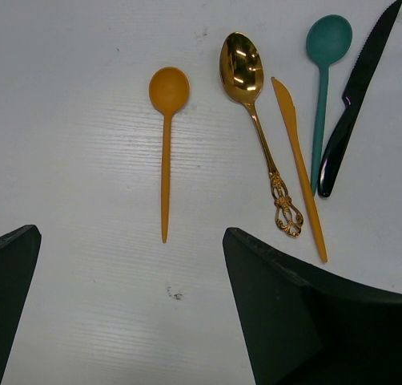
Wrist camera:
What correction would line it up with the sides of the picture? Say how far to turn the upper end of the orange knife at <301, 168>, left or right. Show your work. Ends: upper <278, 76>; lower <324, 262>
Result: Turn it right by 14 degrees.
